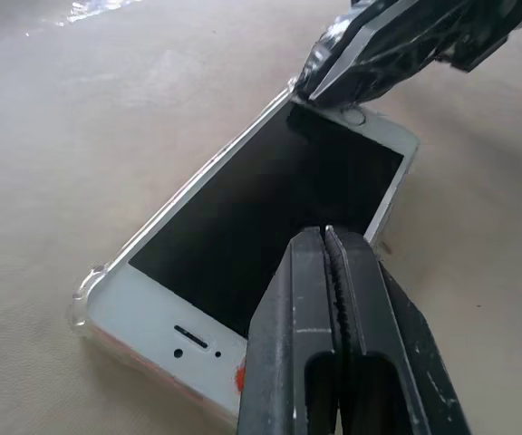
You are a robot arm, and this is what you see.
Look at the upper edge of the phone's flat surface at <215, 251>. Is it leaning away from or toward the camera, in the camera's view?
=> away
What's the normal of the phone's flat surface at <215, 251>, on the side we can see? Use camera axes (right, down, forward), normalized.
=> [0.10, -0.57, -0.81]
